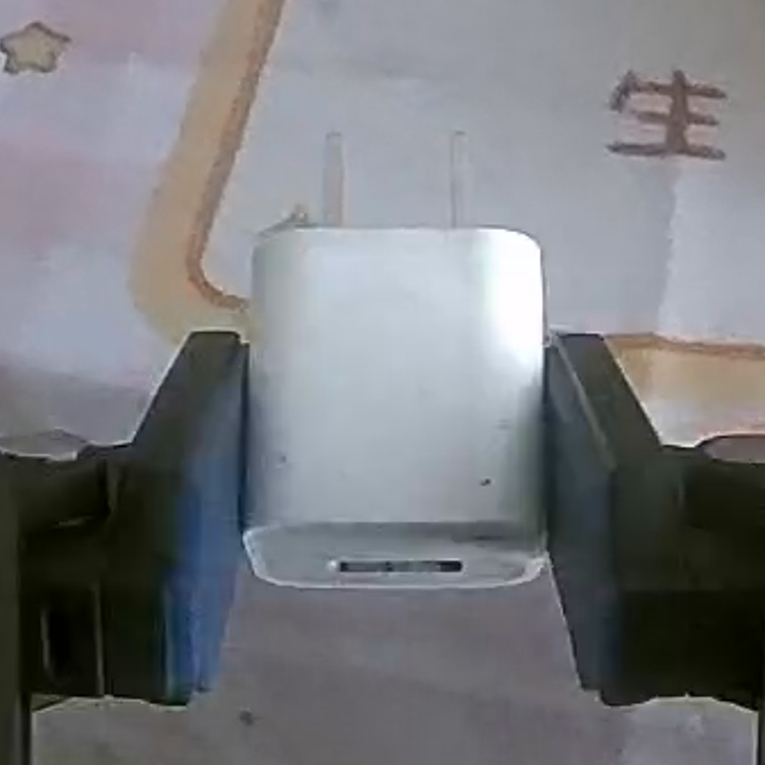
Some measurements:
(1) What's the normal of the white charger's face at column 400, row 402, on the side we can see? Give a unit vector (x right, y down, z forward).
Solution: (0.05, -0.32, -0.95)
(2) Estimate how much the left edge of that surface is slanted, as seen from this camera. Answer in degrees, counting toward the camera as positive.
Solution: 3
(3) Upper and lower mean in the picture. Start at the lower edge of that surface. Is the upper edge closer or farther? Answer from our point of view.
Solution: Farther
